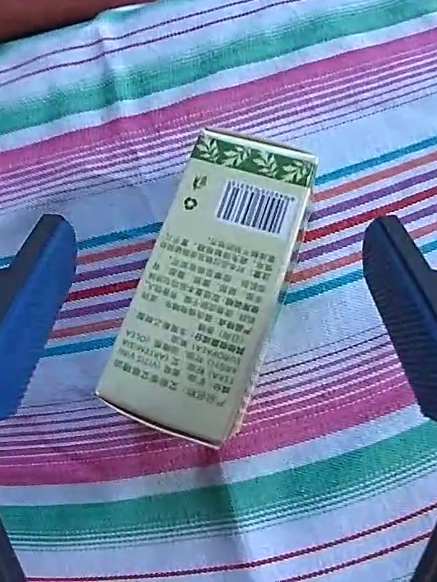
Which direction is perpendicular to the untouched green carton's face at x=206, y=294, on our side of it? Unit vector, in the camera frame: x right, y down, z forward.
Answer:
(-0.10, -0.15, -0.98)
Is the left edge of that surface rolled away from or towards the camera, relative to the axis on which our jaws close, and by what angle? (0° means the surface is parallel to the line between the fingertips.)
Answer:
away by 6 degrees
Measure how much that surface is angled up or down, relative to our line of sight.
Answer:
up by 9 degrees
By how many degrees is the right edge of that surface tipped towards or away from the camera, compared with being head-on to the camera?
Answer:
towards by 7 degrees
